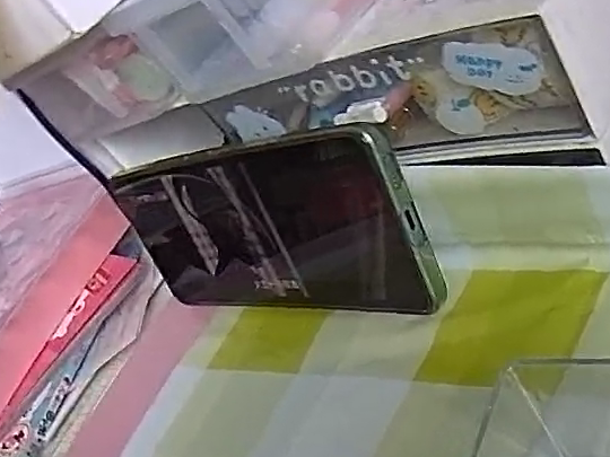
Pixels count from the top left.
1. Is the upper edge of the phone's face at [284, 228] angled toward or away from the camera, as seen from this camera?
toward
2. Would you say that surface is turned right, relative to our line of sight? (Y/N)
N
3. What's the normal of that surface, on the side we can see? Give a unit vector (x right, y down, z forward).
(-0.62, 0.51, -0.60)
